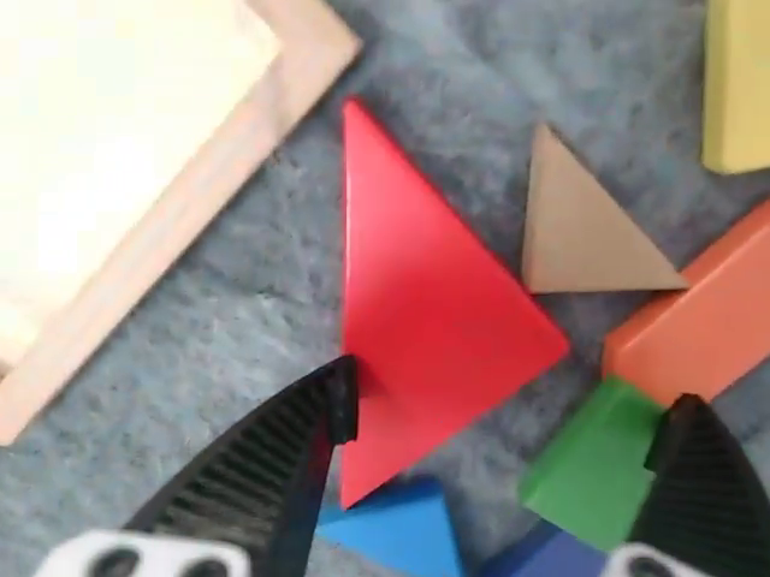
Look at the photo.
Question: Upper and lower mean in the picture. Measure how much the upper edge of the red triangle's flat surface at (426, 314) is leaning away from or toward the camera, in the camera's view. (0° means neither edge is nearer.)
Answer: Toward by 23°

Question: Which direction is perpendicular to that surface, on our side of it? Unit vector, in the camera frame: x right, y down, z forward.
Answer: (-0.04, 0.35, -0.94)

